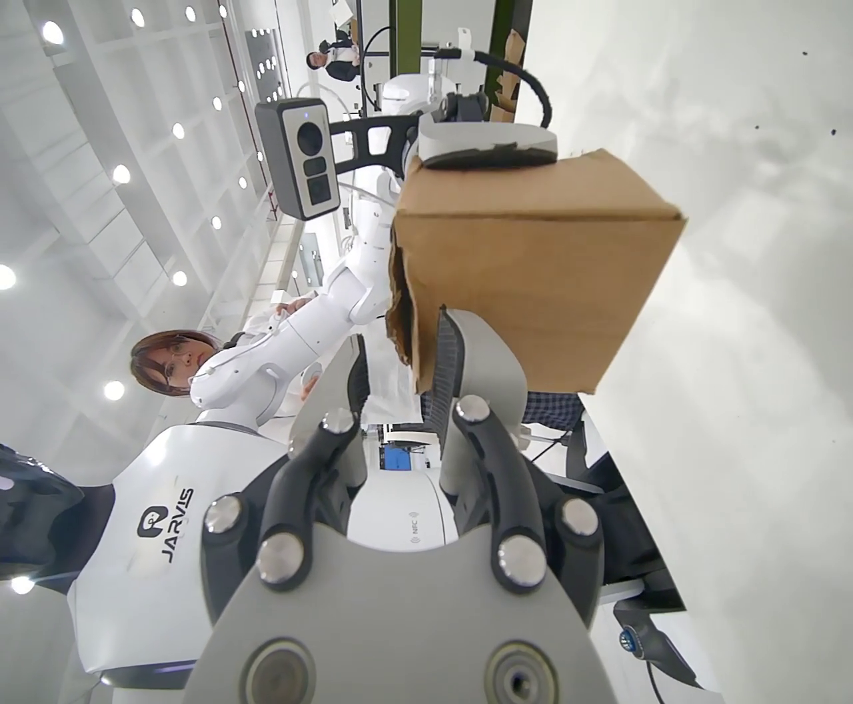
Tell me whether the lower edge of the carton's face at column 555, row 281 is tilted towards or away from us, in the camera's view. Away
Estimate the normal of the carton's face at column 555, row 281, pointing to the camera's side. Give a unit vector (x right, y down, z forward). [-0.05, 0.69, -0.72]
